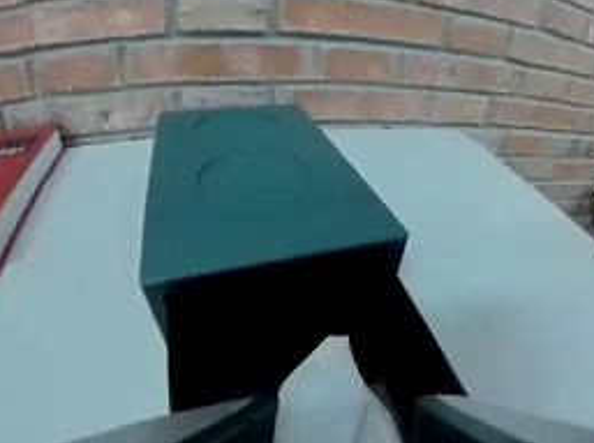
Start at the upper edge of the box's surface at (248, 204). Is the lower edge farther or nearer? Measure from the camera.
nearer

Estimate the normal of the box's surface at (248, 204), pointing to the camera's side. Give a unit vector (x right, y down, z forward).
[0.04, -0.79, -0.61]

